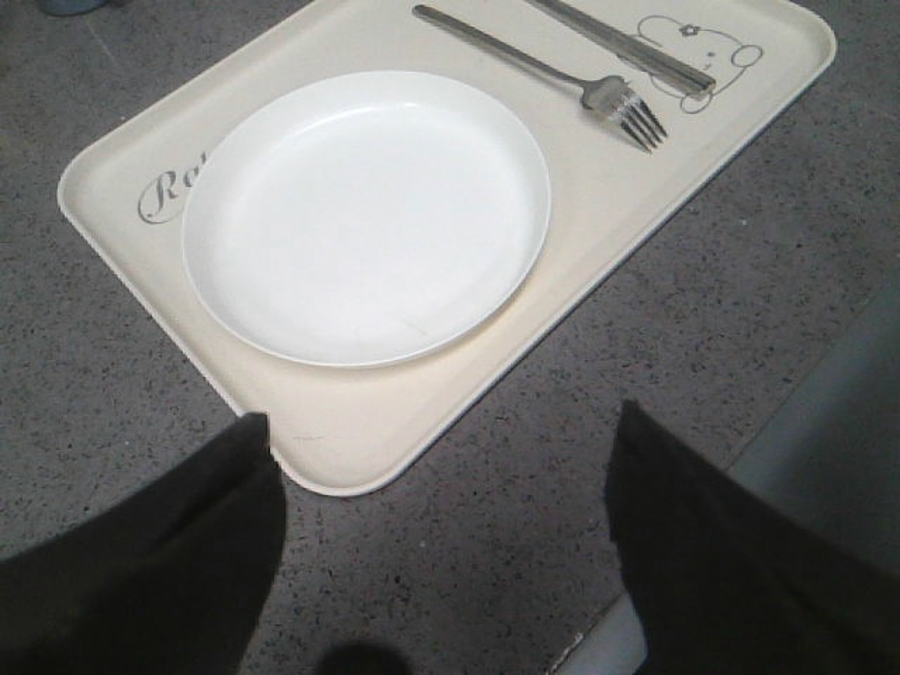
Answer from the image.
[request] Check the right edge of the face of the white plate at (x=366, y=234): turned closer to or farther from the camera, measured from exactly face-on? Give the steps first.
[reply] Normal (right, down, forward): (-0.10, -0.46, -0.88)
Result: Closer
